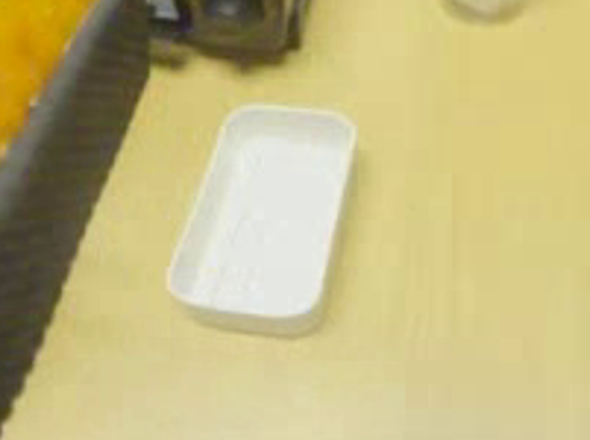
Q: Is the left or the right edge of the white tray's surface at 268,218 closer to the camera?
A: right
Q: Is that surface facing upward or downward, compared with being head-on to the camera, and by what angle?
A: 29 degrees up
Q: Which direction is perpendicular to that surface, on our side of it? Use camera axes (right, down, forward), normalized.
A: [-0.15, -0.47, -0.87]
